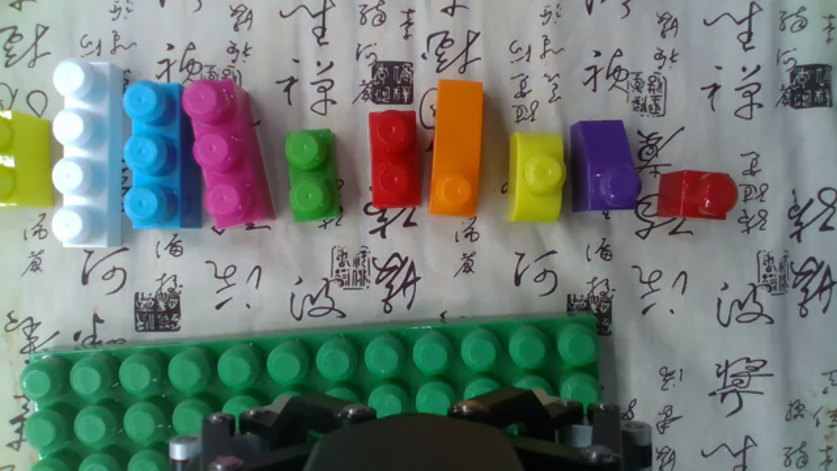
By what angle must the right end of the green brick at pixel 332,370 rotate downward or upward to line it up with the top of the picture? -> Turn it 6° down.
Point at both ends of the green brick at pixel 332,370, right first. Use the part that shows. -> 598,342 and 21,405
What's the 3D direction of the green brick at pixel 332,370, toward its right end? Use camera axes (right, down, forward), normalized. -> (0.99, -0.11, -0.01)
